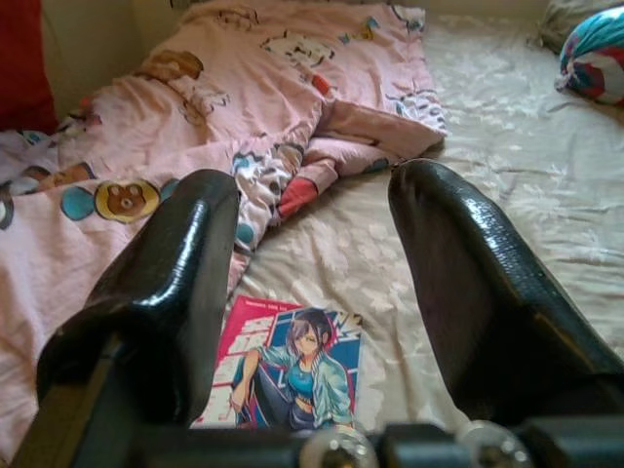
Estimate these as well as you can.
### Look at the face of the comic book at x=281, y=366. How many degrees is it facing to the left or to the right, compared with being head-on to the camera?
0 deg

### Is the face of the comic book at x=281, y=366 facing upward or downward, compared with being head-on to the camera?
up

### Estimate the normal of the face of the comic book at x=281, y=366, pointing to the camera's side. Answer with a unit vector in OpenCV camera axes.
[0.05, -0.70, -0.71]

